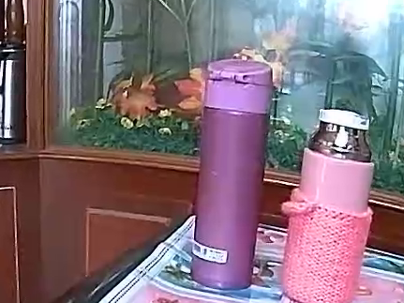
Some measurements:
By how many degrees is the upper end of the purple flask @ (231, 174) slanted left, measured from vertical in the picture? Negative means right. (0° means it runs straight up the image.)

-5

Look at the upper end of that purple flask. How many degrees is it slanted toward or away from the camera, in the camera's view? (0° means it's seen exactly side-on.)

8° toward.

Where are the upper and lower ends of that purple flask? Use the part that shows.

(238, 58) and (219, 290)

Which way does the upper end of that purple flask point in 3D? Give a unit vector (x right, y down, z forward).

x=0.08, y=-0.99, z=-0.10

